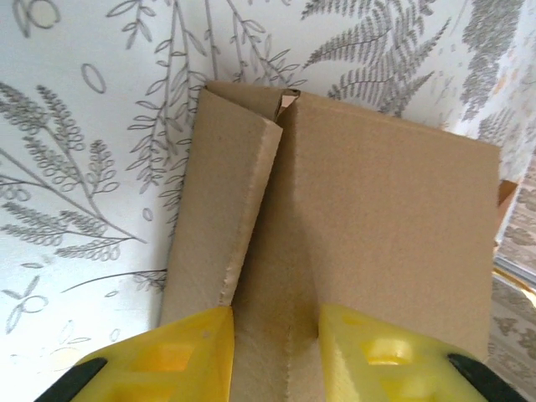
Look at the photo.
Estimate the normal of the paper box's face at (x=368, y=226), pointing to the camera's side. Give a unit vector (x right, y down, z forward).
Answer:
[0.64, 0.06, -0.77]
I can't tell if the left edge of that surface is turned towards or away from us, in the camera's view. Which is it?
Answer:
towards us
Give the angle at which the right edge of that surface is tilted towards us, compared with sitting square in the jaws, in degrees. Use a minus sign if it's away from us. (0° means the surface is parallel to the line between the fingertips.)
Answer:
-41
